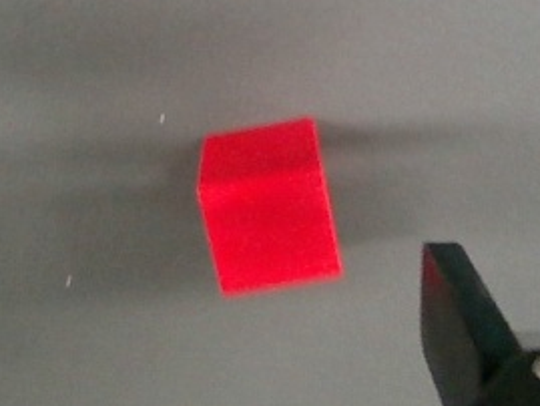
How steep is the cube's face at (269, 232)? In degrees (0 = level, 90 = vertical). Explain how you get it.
Normal (right, down, forward): [0.03, 0.43, -0.90]
Up: [0.04, 0.48, -0.88]
Result: 3 deg
